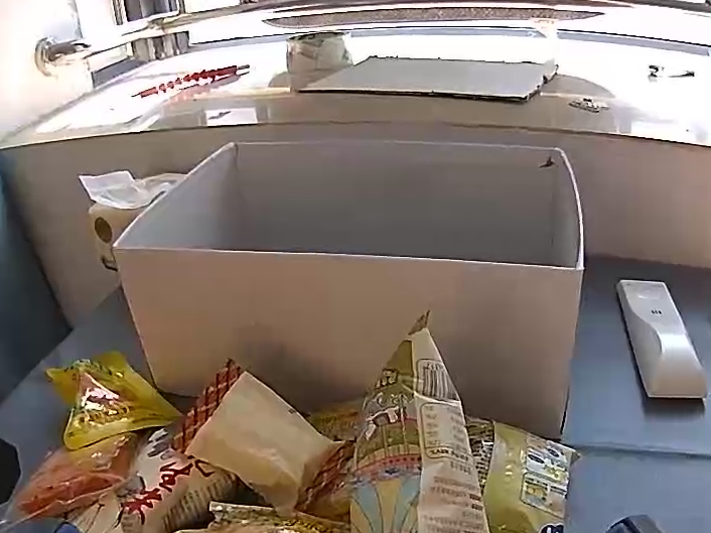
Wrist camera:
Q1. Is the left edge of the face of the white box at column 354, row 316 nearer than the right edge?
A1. No.

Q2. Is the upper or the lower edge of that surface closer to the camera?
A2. The upper edge.

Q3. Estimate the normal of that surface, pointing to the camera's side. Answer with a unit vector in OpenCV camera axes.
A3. (-0.18, 0.49, -0.85)

